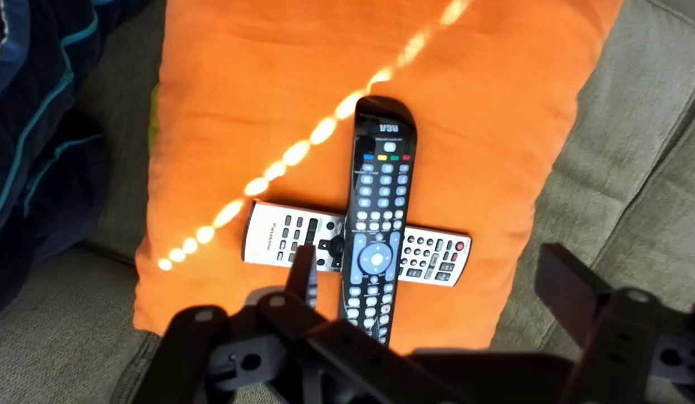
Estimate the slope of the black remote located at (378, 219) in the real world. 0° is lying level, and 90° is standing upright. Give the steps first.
Ends: lower (364, 343); upper (392, 98)
Axis, upper to lower (right, down, forward): x=-0.09, y=0.98, z=0.18
Up: x=0.09, y=0.31, z=-0.95
Result: 7 degrees.
